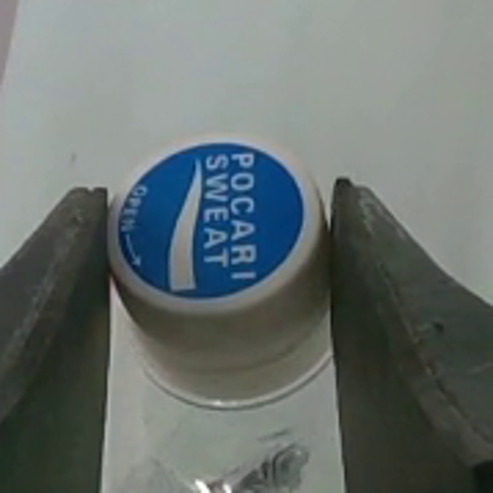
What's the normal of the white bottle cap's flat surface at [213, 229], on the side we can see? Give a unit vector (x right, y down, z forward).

x=-0.09, y=-0.49, z=-0.86

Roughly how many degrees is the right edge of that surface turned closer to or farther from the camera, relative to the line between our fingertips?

5° closer

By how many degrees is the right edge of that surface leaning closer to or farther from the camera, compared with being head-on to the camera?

8° closer

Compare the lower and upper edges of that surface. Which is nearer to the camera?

Lower

